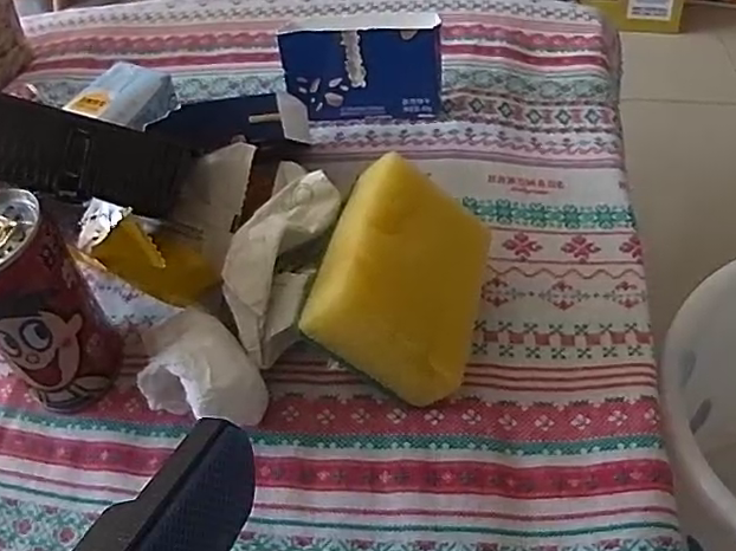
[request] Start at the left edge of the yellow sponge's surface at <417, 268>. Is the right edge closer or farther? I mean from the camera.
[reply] farther
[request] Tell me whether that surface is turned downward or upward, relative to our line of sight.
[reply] upward
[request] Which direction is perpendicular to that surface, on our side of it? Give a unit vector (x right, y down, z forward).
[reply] (0.56, -0.43, -0.71)
